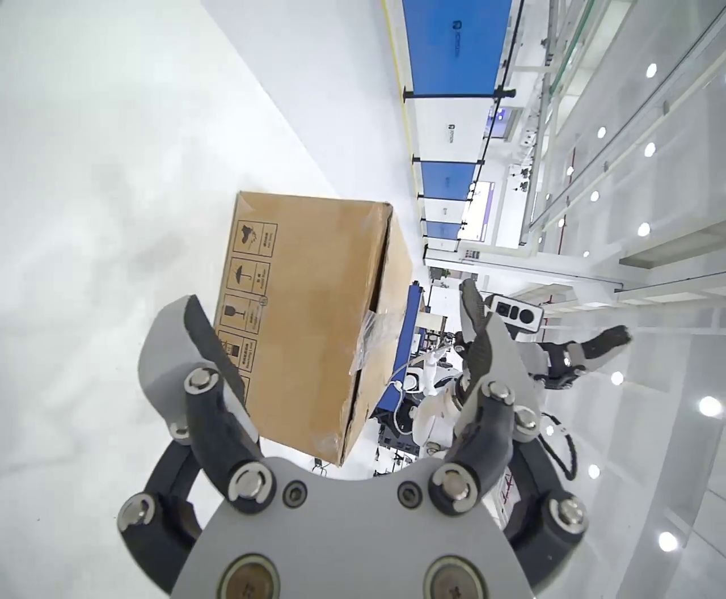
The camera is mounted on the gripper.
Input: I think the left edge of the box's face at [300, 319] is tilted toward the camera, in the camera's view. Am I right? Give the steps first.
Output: Normal (right, down, forward): (-0.23, -0.02, -0.97)
Result: No.
